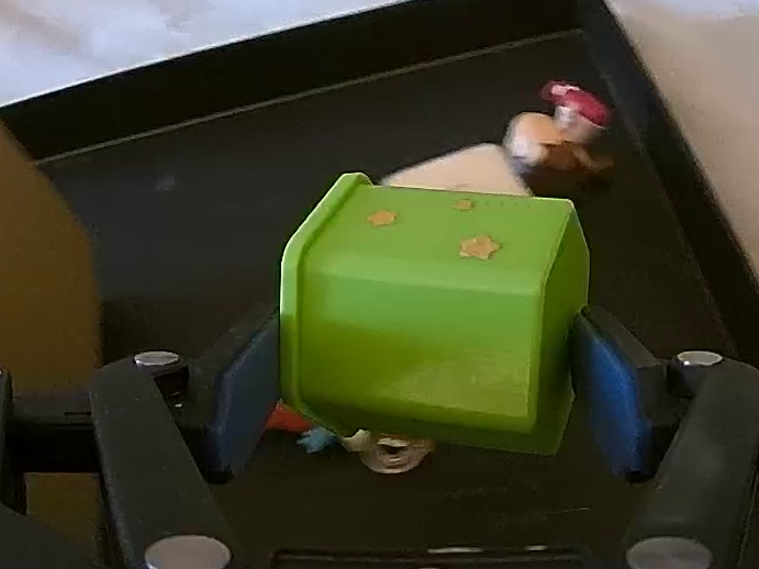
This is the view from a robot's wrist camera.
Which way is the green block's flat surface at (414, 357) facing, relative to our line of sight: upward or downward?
down
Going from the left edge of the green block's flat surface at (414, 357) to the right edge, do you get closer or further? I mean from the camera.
closer
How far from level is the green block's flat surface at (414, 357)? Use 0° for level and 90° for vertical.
48°
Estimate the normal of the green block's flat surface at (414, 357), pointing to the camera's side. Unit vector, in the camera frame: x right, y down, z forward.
x=-0.33, y=0.22, z=-0.92
